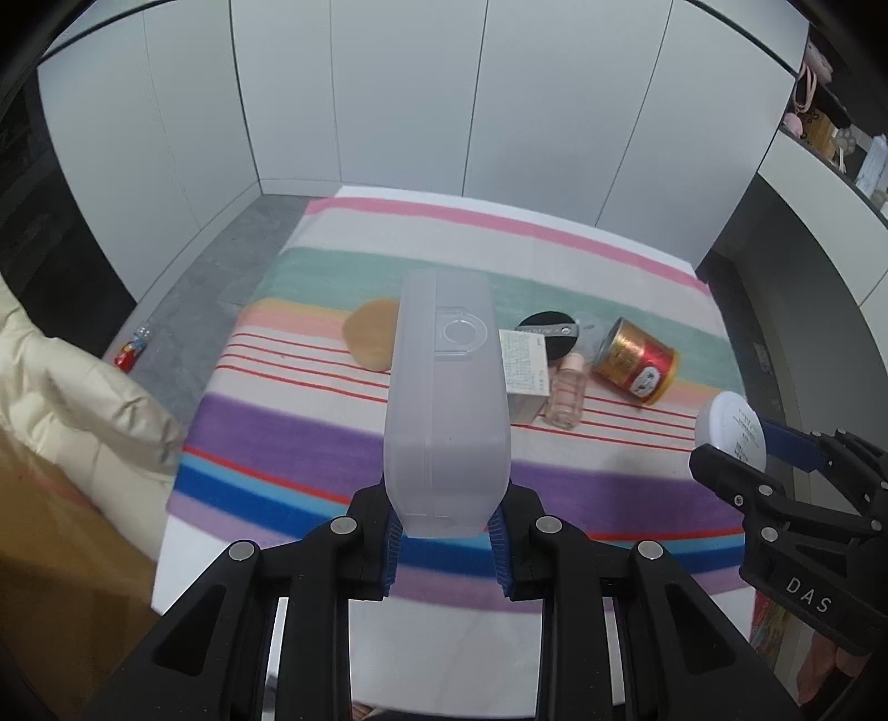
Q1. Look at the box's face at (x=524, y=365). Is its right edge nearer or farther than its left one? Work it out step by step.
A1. Normal (right, down, forward): (0.09, -0.53, -0.84)
Result: Farther.

